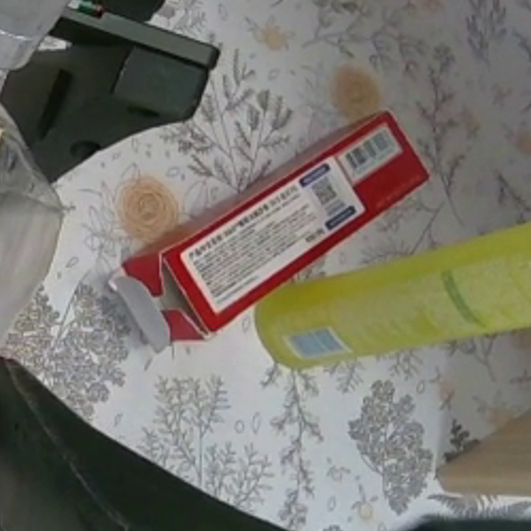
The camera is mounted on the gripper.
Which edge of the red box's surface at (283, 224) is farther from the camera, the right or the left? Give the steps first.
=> Normal (right, down, forward): (0.61, -0.22, -0.77)
Result: Right.
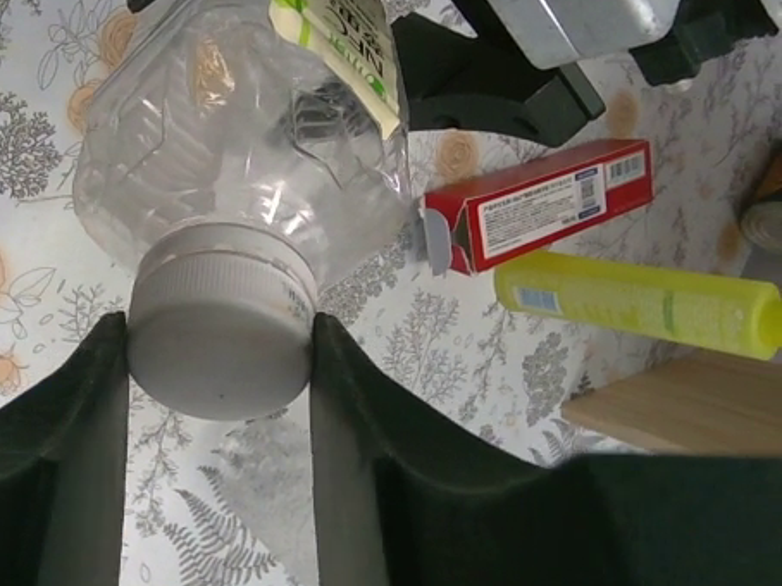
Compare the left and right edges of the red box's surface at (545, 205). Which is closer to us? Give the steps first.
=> Normal (right, down, forward): (0.62, 0.15, -0.77)
Result: Left.
